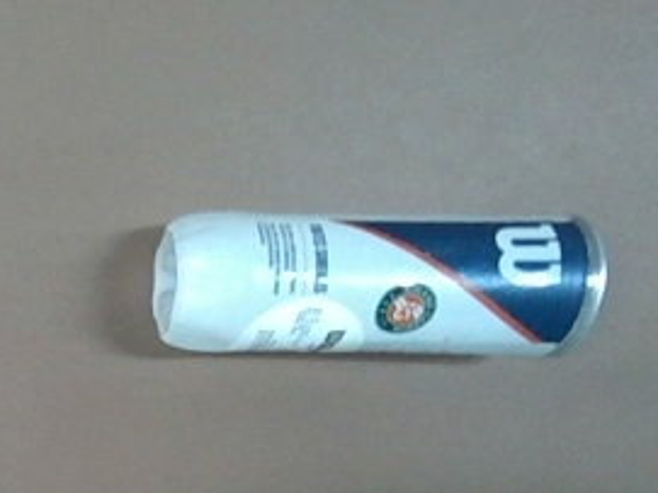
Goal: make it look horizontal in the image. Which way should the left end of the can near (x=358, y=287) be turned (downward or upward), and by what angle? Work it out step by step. Ends: left (x=154, y=282); right (x=603, y=293)
Result: turn it down by 1 deg
